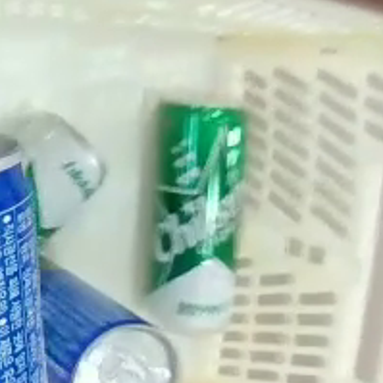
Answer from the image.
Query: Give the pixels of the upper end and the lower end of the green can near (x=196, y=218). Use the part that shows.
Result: (x=203, y=105) and (x=183, y=332)
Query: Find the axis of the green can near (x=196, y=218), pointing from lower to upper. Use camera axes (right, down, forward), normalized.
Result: (0.08, -0.99, -0.08)
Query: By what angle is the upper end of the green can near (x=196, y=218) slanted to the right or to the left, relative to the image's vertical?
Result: 5 degrees right
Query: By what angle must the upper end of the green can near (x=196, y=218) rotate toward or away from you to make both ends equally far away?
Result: turn it 7 degrees away from me
